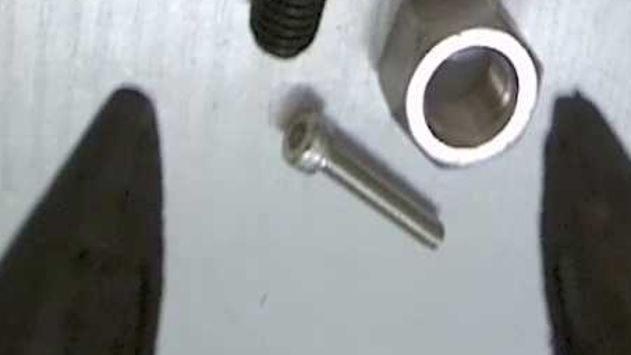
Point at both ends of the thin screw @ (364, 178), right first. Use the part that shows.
(445, 234) and (288, 124)

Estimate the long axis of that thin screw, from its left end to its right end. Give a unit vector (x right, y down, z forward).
x=0.71, y=0.40, z=0.58

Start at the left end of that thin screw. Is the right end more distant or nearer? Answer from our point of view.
more distant

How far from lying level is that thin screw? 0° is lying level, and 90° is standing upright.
4°

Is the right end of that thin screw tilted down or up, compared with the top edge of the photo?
down

